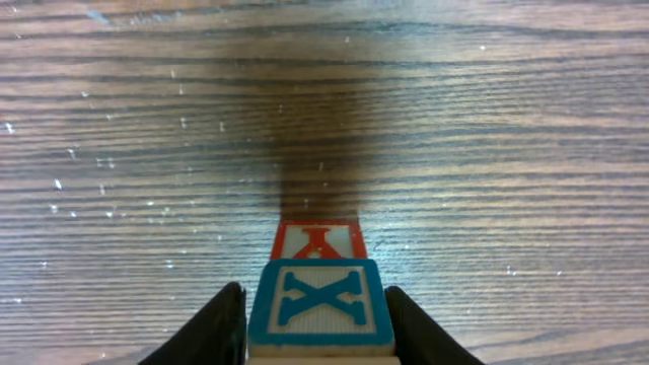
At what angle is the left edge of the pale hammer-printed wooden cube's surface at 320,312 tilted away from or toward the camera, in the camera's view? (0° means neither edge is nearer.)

Away from the camera by 1°.

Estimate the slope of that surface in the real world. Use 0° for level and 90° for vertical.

87°.

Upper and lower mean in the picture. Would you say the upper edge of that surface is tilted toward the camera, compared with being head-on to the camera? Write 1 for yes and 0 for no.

0

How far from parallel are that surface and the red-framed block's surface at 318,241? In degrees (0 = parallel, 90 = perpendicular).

7°.

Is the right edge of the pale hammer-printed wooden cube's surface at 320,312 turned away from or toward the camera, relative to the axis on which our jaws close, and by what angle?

Toward the camera by 1°.

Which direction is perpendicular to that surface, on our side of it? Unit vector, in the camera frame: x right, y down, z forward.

x=0.00, y=-0.91, z=-0.42

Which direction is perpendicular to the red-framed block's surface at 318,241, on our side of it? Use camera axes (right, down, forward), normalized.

x=0.03, y=-0.95, z=-0.31

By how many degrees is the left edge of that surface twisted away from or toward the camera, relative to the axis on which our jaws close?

Toward the camera by 2°.

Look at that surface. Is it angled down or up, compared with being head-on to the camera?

Up.

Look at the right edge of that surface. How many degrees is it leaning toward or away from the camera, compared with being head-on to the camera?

Away from the camera by 3°.

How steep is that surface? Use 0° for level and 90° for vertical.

86°.

